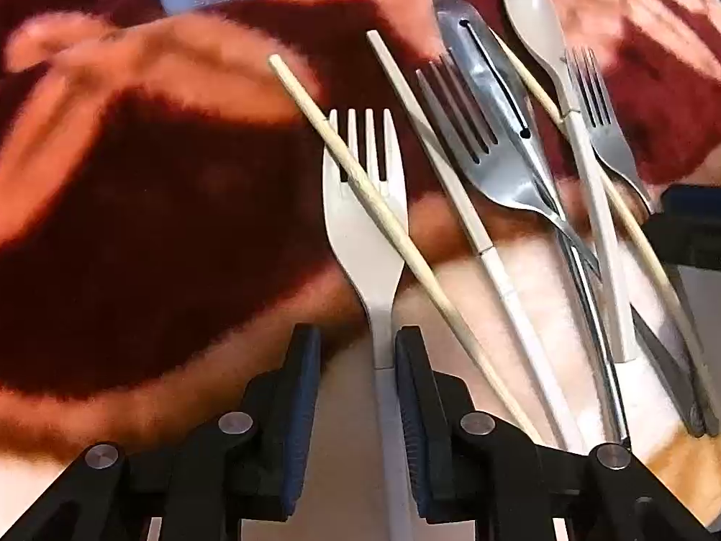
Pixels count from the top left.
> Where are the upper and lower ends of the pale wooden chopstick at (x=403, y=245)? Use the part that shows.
(x=271, y=55) and (x=531, y=436)
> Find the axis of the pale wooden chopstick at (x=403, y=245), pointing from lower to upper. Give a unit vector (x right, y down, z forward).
x=-0.56, y=-0.83, z=0.04
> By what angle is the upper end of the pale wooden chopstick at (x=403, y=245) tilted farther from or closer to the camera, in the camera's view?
Farther by 2 degrees
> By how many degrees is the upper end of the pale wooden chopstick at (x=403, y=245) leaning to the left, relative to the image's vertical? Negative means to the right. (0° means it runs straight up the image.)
34
